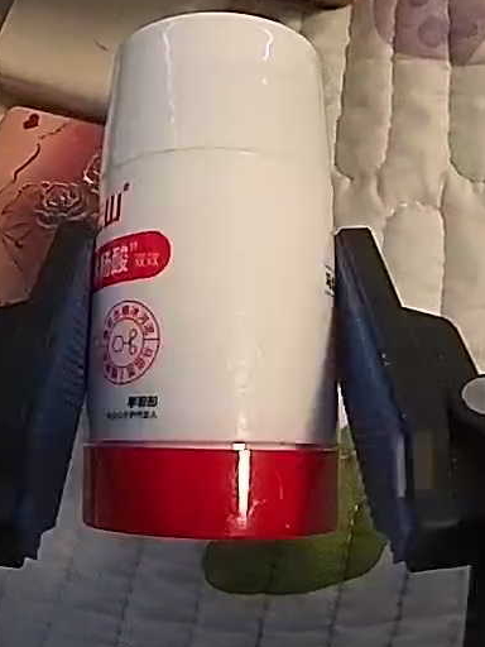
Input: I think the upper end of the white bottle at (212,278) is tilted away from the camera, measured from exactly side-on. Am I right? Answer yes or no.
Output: Yes.
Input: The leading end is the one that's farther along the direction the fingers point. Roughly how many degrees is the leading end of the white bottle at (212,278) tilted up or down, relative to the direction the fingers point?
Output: Up by 43 degrees.
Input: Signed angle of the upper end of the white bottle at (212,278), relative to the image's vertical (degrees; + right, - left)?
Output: 0
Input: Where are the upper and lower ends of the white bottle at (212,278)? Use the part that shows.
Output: (213,13) and (212,541)
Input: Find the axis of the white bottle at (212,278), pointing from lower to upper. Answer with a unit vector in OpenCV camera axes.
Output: x=-0.01, y=-0.98, z=0.21
